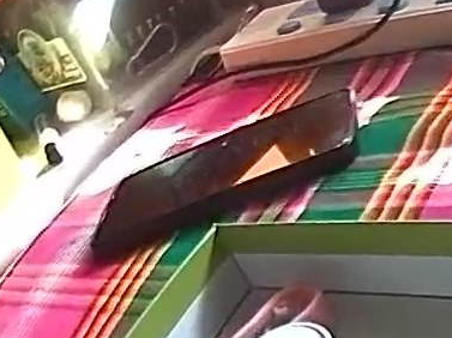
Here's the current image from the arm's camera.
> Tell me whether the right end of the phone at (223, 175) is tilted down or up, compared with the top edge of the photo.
up
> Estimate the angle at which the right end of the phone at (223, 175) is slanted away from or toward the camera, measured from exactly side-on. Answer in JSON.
{"direction": "toward", "degrees": 19}
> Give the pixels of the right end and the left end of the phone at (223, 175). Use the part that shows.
(362, 122) and (87, 235)
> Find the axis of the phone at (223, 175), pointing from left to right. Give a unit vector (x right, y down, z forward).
x=0.89, y=-0.34, z=-0.30
